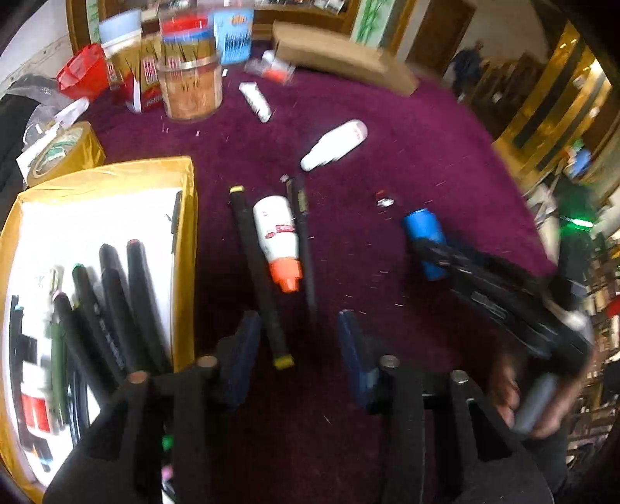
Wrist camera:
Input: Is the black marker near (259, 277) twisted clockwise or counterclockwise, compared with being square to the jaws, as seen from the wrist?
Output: counterclockwise
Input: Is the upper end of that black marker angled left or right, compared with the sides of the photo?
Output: left
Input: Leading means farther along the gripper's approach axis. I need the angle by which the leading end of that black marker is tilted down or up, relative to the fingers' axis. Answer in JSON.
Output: {"direction": "up", "degrees": 51}
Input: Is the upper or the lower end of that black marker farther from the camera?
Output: upper
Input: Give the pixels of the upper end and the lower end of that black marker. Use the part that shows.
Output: (237, 185) and (287, 368)
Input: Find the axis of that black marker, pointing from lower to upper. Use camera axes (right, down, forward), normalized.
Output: [-0.32, -0.87, 0.38]
